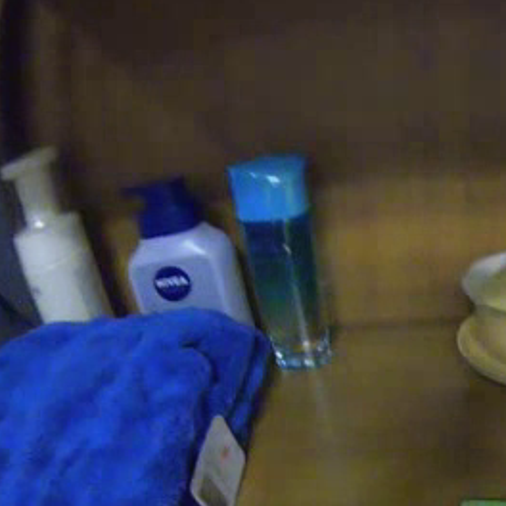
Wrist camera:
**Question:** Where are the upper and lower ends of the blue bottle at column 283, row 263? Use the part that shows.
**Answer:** column 269, row 156 and column 304, row 370

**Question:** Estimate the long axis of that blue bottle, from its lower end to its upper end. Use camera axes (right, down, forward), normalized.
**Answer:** (-0.19, -0.92, -0.34)

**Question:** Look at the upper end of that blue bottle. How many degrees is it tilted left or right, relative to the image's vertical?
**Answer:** 9° left

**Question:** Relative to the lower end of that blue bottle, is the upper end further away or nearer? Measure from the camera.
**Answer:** nearer

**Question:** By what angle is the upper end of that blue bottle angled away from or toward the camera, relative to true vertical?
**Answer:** 2° away from the camera

